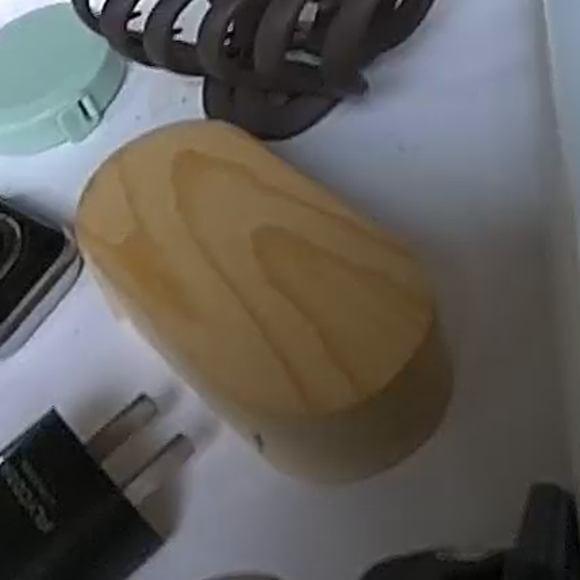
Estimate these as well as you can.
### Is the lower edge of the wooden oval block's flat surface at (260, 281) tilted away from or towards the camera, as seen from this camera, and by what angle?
Towards by 39 degrees.

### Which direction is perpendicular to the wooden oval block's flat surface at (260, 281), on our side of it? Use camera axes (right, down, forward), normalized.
x=-0.26, y=-0.60, z=-0.75

